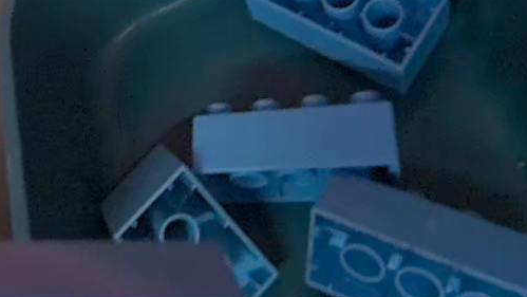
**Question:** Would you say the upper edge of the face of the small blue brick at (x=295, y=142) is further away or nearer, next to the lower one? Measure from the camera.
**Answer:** further away

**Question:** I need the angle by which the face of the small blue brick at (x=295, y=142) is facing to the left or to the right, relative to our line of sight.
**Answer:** left by 8 deg

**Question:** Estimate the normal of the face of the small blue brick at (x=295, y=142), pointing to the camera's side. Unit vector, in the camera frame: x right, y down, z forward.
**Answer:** x=-0.16, y=-0.35, z=-0.92

